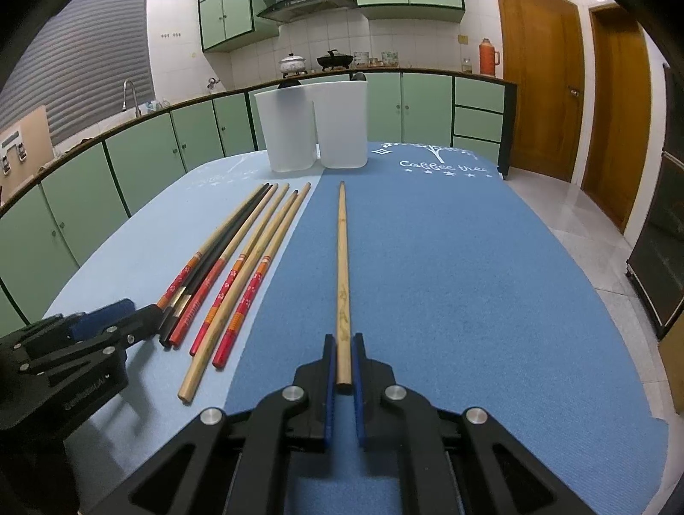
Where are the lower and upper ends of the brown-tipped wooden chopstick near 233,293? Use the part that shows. 183,401 and 296,190
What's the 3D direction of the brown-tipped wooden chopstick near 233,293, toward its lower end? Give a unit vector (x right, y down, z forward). (-0.11, 0.60, -0.79)
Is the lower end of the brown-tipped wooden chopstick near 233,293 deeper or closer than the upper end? closer
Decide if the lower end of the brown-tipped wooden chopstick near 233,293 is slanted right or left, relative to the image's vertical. left
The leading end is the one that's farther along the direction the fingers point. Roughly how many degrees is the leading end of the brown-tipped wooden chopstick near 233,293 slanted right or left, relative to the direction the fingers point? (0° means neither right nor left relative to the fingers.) 7° right
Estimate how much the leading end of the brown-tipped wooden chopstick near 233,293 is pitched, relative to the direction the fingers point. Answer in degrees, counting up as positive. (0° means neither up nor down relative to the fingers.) 27
